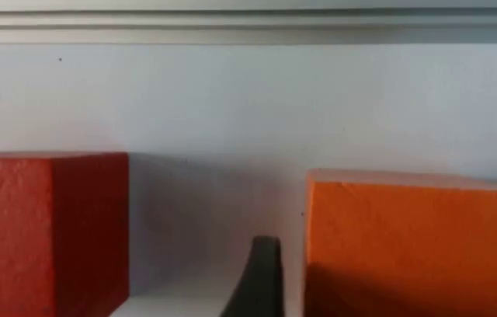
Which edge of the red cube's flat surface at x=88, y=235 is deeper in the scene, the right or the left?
right
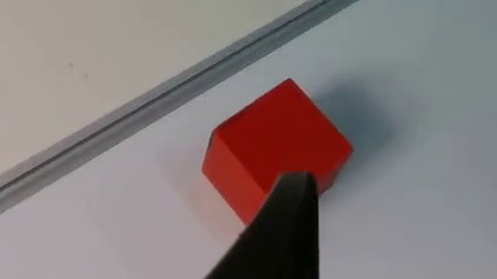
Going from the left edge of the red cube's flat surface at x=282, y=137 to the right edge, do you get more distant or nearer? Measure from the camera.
more distant
